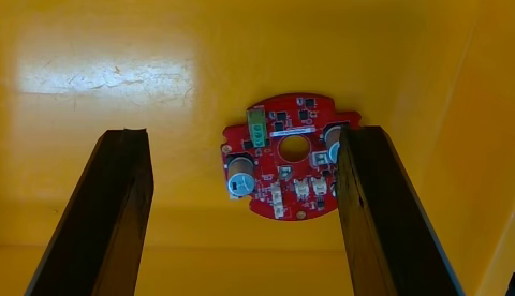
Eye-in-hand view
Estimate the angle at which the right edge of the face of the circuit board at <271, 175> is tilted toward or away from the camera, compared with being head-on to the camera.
Away from the camera by 4°.
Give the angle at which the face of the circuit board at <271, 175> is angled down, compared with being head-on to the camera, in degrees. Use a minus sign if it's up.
36
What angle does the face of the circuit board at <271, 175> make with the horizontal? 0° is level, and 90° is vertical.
13°.
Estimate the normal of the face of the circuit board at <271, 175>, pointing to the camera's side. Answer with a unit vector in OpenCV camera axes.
x=0.02, y=0.55, z=-0.84
